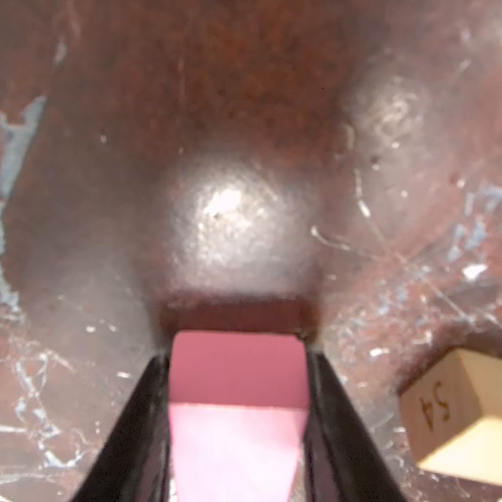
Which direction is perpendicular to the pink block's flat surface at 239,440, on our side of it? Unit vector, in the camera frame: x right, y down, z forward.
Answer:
(0.02, 0.69, -0.73)
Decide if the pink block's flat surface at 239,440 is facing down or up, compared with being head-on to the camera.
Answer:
Down
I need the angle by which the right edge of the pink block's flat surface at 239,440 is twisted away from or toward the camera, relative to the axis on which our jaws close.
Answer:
0 degrees
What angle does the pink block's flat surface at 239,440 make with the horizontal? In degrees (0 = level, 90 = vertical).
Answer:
4 degrees
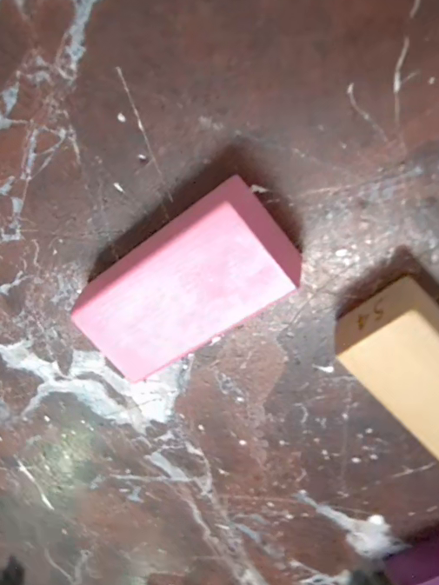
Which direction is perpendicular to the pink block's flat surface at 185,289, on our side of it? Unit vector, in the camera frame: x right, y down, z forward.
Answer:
(-0.15, 0.56, -0.81)
